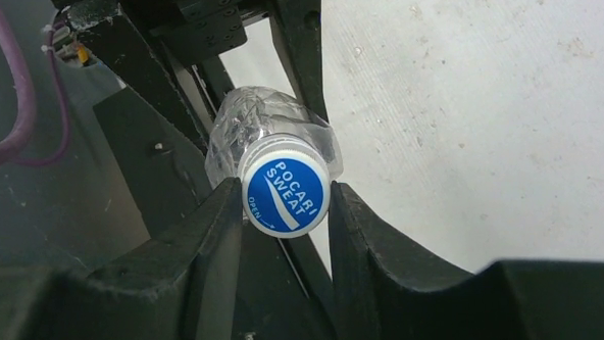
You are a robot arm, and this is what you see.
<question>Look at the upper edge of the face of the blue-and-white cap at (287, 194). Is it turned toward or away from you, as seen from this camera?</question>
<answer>toward</answer>
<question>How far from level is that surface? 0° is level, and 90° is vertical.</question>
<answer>19°</answer>
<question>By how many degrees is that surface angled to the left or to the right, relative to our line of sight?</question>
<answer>3° right</answer>
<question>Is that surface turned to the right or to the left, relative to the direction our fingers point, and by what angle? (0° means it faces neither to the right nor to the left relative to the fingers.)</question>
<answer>5° right</answer>
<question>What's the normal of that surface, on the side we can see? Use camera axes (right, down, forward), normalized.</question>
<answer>[0.09, 0.22, -0.97]</answer>
